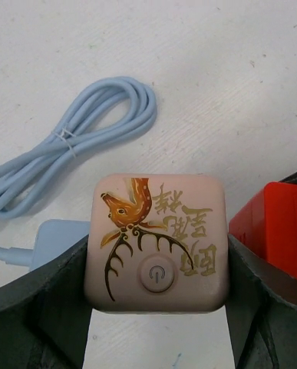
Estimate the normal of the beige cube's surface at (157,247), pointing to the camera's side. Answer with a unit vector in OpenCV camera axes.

[-0.08, -0.39, -0.92]

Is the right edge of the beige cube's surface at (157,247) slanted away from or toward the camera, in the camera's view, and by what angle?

3 deg toward

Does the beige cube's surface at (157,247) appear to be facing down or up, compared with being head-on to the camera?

up

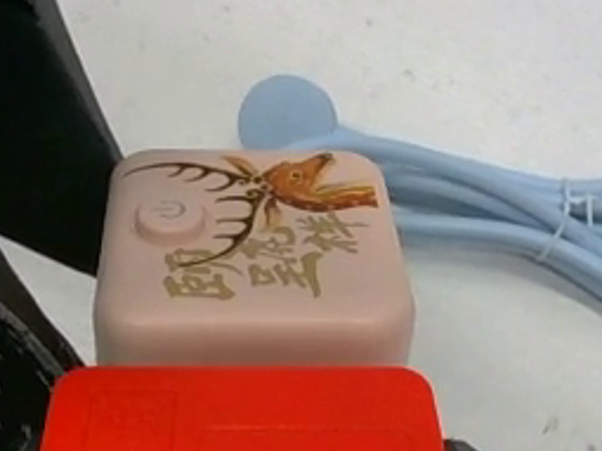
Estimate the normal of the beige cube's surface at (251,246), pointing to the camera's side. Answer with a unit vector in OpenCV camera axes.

[0.06, -0.77, -0.63]

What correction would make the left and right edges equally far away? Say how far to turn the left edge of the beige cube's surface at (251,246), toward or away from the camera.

turn it 2 deg away from the camera

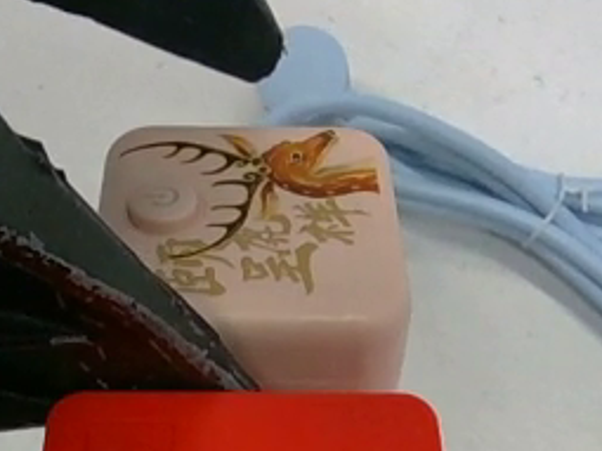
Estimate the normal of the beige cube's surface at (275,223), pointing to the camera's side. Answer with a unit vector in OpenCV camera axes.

[0.06, -0.72, -0.69]

